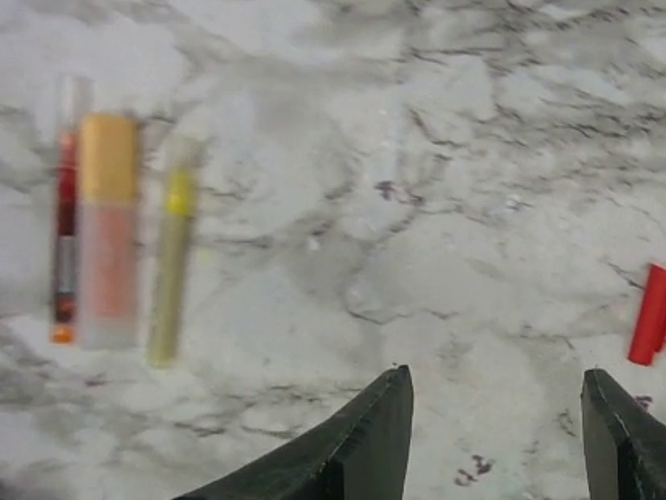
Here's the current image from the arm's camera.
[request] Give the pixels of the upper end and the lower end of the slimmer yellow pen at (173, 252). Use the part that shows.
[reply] (186, 137) and (160, 367)
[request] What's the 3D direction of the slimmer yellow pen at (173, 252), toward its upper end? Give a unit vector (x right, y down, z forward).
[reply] [0.15, -0.98, -0.10]
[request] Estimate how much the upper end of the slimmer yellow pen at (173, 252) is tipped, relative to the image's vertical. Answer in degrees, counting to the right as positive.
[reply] 6
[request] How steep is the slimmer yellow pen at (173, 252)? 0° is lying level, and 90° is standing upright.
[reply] 1 degree.
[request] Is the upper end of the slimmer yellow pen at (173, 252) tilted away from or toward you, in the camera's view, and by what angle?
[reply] Toward me by 8 degrees.
